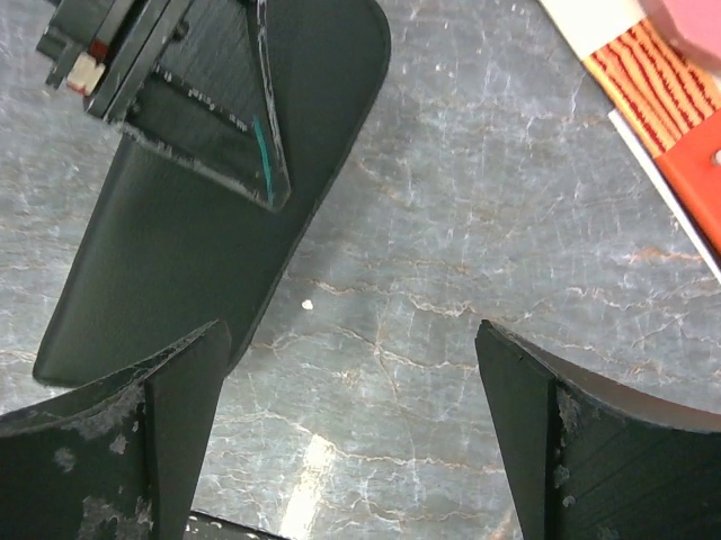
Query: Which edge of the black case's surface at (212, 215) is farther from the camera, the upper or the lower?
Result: The lower edge.
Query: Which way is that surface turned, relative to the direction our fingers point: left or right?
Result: Right.
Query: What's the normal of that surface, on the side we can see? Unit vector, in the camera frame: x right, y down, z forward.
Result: (0.38, 0.42, -0.82)
